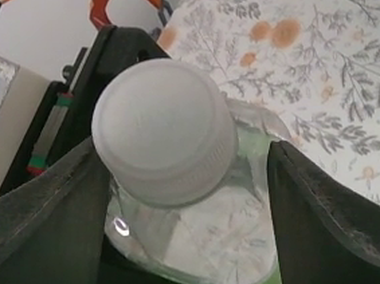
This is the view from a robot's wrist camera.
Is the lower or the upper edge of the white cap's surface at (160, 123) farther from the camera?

The upper edge

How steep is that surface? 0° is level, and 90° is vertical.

28°

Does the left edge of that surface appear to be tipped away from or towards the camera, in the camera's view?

Away from the camera

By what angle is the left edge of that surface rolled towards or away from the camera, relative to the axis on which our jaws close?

14° away from the camera

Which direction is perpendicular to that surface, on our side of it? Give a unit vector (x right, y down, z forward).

[-0.24, -0.36, -0.90]

